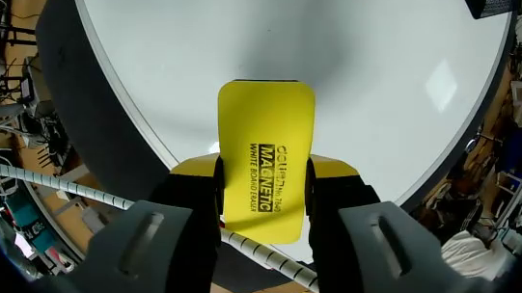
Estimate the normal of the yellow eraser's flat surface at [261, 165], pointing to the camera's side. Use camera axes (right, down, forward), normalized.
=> x=-0.06, y=0.30, z=-0.95
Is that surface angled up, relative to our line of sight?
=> no
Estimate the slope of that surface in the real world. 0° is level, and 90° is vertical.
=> 5°
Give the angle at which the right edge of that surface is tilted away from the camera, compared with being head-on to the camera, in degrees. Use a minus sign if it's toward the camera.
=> -4
